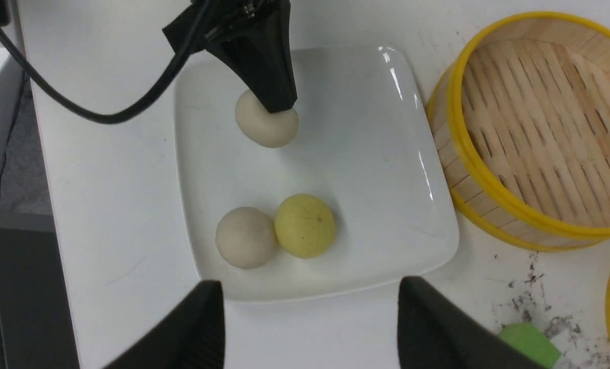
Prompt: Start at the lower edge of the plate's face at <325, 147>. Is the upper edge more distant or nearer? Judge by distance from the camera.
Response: More distant

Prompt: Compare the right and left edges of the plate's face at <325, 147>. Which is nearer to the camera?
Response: Left

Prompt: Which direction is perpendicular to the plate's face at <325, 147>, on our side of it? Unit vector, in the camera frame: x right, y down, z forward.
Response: (0.12, -0.34, -0.93)

